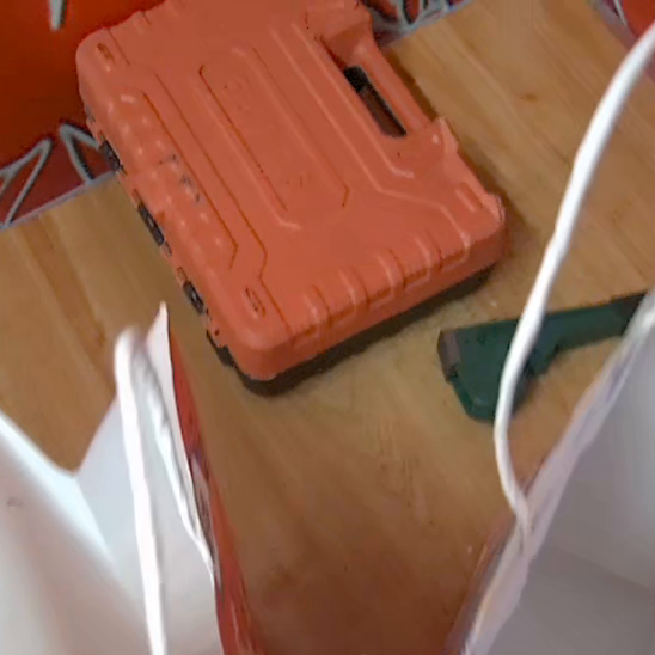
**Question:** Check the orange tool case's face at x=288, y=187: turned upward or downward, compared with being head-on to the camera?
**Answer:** up

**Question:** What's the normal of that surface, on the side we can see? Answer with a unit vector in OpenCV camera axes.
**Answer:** x=0.02, y=-0.62, z=-0.79

